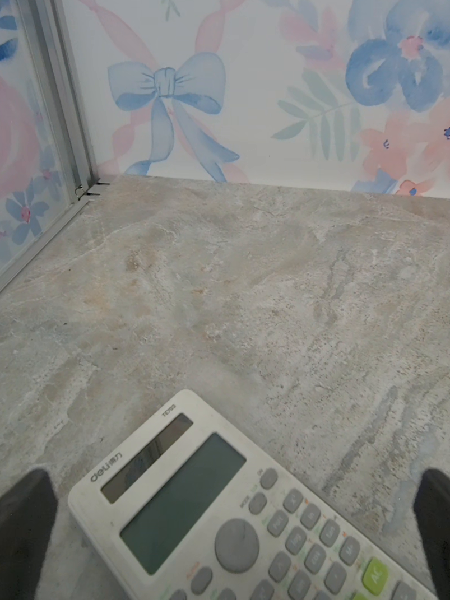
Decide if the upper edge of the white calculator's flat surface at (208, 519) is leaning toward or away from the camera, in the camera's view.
Away from the camera
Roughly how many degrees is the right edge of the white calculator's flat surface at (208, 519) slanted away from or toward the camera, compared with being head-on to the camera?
Toward the camera by 4°
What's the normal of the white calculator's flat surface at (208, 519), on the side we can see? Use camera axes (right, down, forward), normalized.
x=-0.04, y=-0.76, z=-0.65
